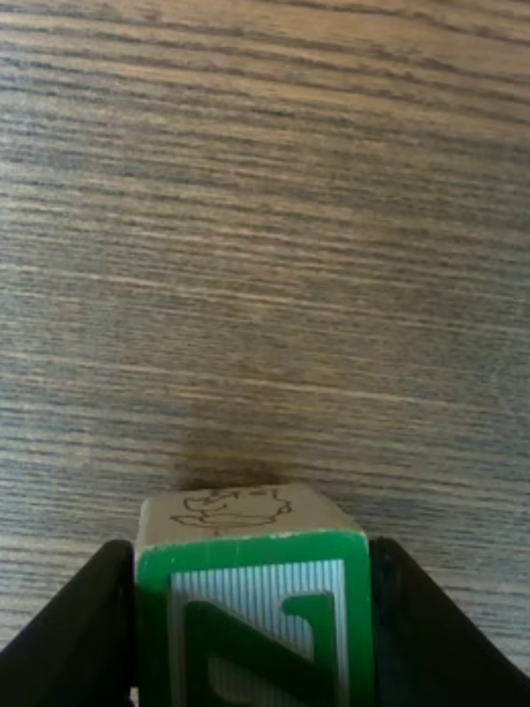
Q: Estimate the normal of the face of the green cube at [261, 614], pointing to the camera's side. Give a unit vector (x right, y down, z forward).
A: x=0.09, y=0.02, z=-1.00
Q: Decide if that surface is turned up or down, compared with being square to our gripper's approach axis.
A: up
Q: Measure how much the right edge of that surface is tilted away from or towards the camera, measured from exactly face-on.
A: away from the camera by 5°
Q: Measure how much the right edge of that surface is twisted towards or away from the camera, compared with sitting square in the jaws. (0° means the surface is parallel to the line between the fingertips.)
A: away from the camera by 4°
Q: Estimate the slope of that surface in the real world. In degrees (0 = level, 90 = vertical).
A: 12°
